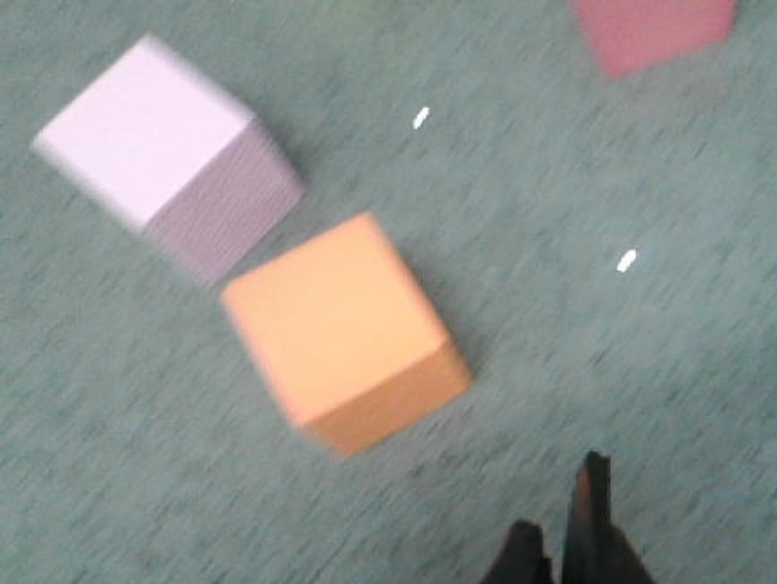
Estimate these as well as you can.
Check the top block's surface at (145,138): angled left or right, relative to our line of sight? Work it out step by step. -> Normal (right, down, forward): (-0.25, -0.38, -0.89)
Result: Left
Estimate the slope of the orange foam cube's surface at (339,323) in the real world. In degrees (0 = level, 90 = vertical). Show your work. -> Normal (right, down, forward): (-0.23, -0.38, -0.89)
Up: (-0.23, -0.39, -0.89)
Result: 1 degree
